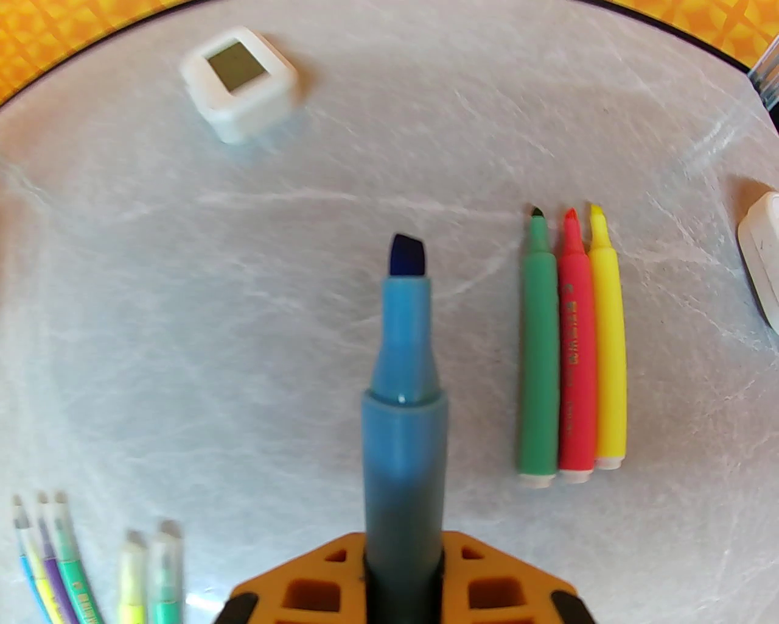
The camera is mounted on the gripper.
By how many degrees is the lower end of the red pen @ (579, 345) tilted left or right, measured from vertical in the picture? 1° right
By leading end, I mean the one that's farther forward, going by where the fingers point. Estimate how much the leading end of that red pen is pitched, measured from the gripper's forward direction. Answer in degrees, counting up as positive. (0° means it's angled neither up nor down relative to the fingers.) 50
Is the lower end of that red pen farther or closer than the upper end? Closer
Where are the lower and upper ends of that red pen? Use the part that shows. (574, 482) and (568, 208)
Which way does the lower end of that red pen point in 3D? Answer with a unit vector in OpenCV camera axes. x=-0.07, y=0.96, z=-0.27
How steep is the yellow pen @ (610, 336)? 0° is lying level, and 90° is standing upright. 2°
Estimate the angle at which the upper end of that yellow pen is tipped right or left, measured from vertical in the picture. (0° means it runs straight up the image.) 3° left
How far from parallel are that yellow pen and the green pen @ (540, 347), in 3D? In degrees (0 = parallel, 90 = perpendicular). 1°
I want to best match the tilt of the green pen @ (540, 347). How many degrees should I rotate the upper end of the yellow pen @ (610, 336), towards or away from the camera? 0°
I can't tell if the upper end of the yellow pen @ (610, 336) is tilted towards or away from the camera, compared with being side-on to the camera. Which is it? Away
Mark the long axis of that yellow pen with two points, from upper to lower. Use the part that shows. (594, 204) and (610, 469)
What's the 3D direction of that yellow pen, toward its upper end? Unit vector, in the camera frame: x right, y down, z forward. x=0.06, y=-0.96, z=0.27
